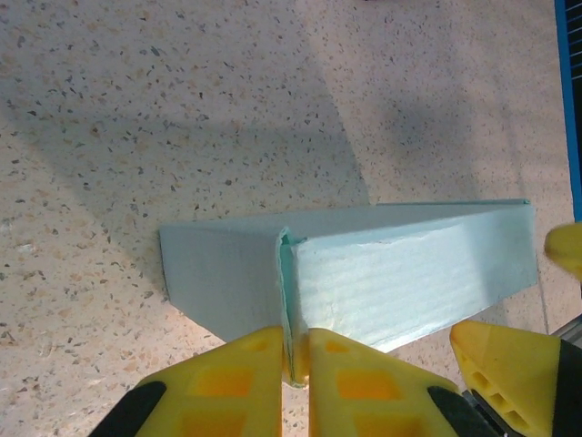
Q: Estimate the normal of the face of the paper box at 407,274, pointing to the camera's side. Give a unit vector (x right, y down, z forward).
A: (0.56, 0.03, -0.83)
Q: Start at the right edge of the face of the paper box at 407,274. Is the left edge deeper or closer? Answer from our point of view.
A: closer
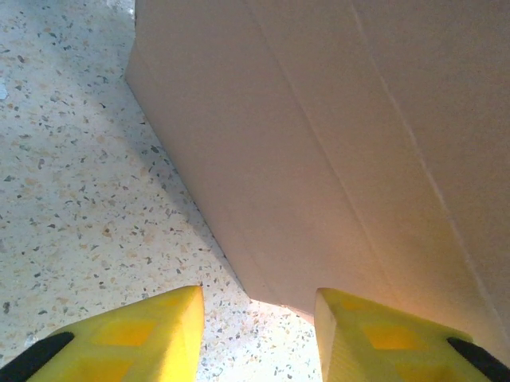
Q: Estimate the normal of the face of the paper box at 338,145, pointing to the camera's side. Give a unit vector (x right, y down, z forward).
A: (-0.78, 0.44, -0.44)
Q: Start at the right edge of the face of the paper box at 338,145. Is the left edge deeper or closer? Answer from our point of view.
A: deeper
